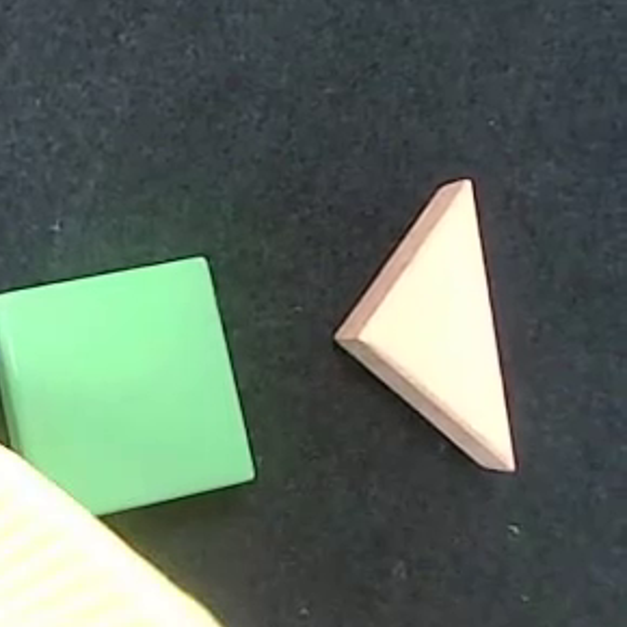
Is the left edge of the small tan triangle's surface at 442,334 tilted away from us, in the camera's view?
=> no
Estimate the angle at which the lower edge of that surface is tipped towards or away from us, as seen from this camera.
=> towards us by 2°
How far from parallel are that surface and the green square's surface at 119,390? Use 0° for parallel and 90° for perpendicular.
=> 3°
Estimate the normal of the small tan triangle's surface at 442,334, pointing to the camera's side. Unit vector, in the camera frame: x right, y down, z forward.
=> [0.54, -0.05, -0.84]
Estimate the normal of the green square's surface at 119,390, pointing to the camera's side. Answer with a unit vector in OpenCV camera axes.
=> [0.50, -0.07, -0.86]
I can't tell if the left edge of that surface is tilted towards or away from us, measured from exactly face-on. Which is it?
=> towards us
